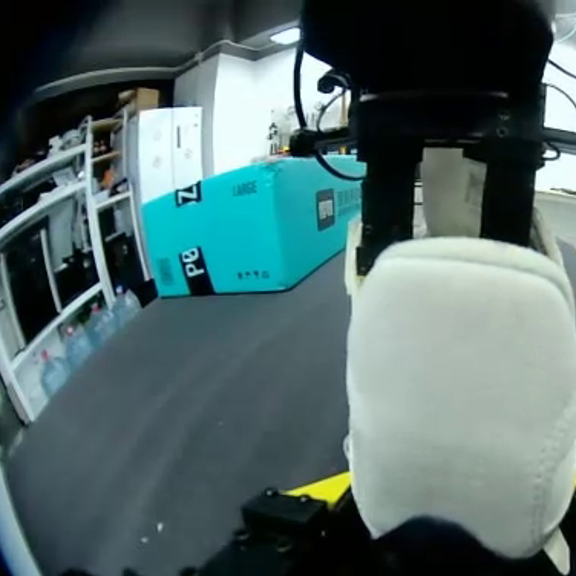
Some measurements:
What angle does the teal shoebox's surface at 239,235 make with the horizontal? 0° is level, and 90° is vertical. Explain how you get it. Normal (right, down, forward): [-0.47, 0.41, -0.78]
Up: [-0.20, -0.92, -0.33]
Result: 88°
